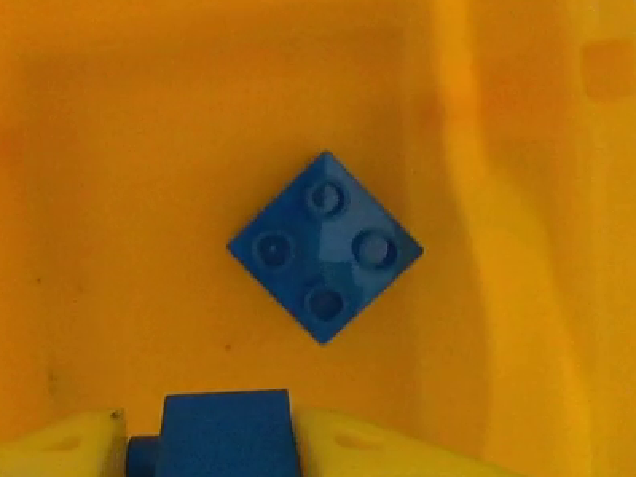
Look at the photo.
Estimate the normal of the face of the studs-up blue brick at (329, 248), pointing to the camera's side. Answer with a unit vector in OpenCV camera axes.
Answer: (0.09, 0.15, -0.99)
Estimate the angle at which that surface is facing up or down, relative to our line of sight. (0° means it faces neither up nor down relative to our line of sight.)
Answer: 9° down
